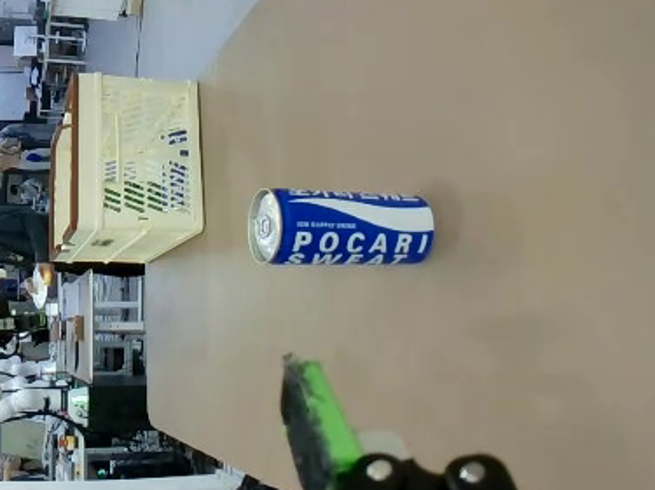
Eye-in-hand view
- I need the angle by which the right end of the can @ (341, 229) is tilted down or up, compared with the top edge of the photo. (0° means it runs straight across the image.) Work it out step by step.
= Ends: right (434, 231); left (248, 227)
Result: 1 deg down
